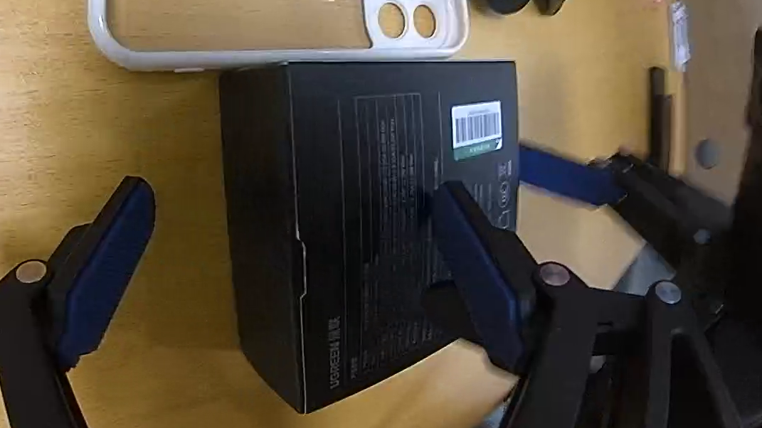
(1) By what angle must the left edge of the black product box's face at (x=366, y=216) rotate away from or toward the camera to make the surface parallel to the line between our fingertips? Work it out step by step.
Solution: Normal (right, down, forward): [0.66, 0.20, -0.73]
Line between the fingertips: [0.98, -0.03, 0.21]
Result: turn it 29 degrees away from the camera
